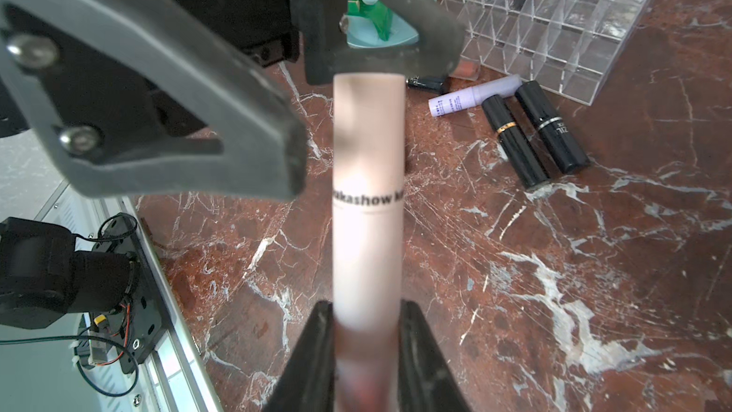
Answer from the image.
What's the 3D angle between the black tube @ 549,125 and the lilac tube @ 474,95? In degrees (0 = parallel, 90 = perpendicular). 80 degrees.
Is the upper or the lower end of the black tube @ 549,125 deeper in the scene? Upper.
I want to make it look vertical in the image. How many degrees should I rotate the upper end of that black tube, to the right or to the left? Turn it right by 33 degrees.
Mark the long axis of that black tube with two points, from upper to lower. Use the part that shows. 522,84 and 578,170
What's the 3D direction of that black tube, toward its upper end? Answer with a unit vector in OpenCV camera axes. [-0.26, -0.91, 0.33]
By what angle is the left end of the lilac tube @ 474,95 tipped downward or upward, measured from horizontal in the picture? Down by 18 degrees.
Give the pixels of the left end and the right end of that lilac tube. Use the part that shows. 430,109 and 522,80
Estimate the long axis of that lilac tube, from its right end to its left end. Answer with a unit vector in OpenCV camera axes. [-0.92, 0.20, 0.34]
